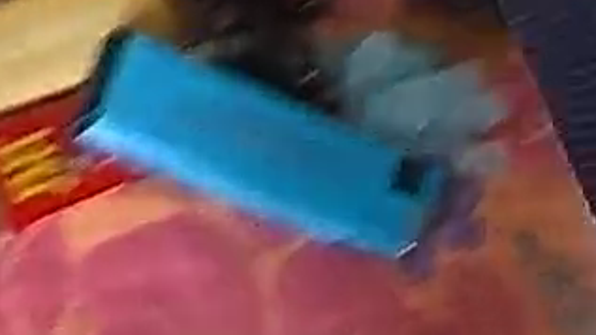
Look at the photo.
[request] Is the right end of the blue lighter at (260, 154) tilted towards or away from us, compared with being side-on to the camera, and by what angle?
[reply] Away by 21°.
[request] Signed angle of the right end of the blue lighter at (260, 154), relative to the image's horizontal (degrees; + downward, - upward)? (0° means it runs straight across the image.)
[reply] 23
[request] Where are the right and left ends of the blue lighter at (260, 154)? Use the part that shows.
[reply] (432, 222) and (92, 77)
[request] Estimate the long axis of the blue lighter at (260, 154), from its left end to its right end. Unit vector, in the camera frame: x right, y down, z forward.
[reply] x=0.84, y=0.38, z=0.38
